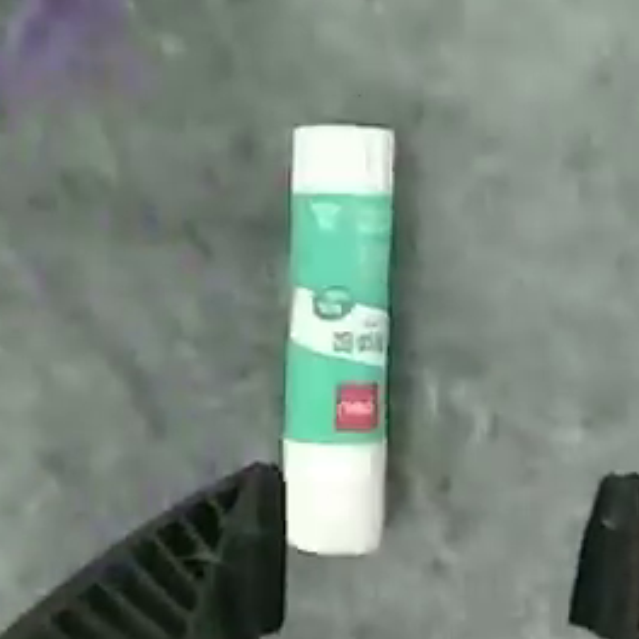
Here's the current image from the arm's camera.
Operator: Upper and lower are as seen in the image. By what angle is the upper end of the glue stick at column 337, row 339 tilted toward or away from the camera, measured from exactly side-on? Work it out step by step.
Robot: Ends: upper column 342, row 126; lower column 333, row 553
Axis, lower to upper (right, down, forward): x=0.02, y=-1.00, z=-0.05
Result: toward the camera by 4°
